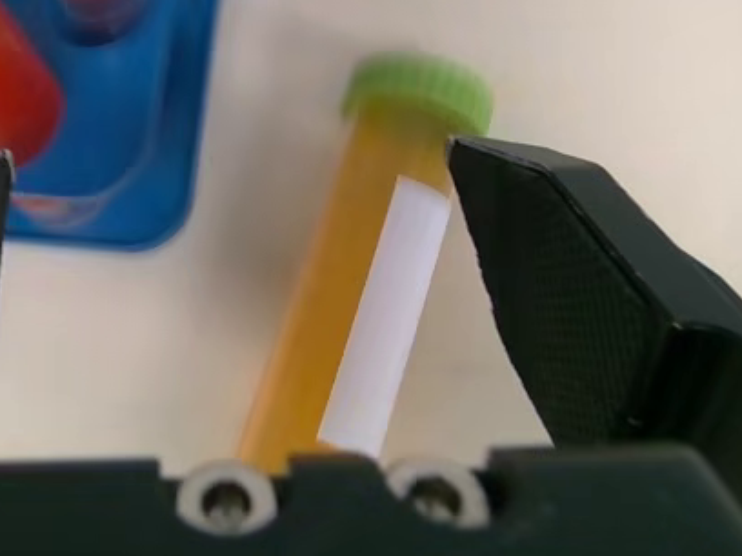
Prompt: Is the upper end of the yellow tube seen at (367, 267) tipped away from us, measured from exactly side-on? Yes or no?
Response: yes

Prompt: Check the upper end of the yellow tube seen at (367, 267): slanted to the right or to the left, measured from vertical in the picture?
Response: to the right

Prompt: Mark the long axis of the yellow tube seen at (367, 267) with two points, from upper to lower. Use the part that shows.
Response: (429, 57) and (300, 487)

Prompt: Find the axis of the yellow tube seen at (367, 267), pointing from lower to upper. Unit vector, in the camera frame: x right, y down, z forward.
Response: [0.29, -0.95, 0.14]

